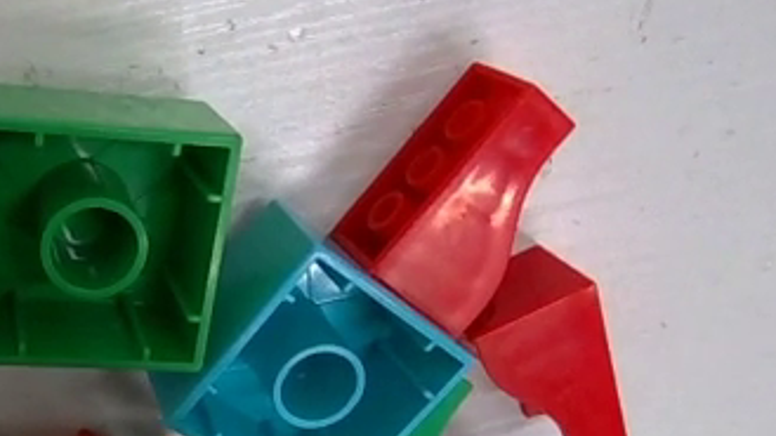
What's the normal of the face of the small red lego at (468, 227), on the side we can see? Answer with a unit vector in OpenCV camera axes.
[0.44, 0.29, -0.85]
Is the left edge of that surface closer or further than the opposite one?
closer
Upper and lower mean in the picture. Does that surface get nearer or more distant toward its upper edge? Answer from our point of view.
nearer
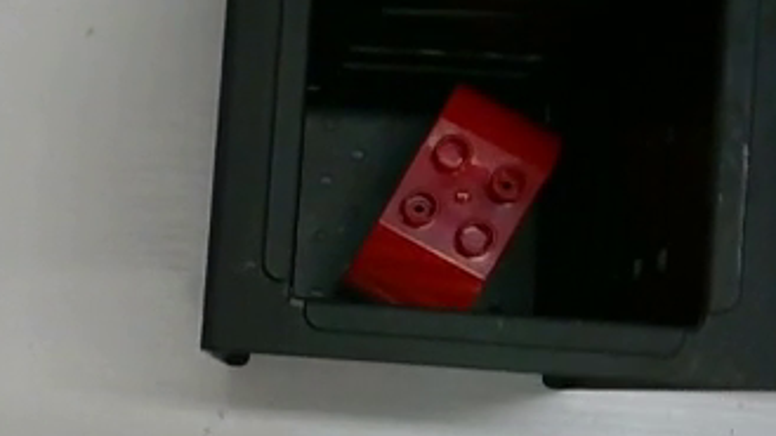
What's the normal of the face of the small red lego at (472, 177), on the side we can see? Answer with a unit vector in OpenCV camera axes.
[0.10, -0.19, -0.98]
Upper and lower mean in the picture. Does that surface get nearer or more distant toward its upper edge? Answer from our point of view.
more distant
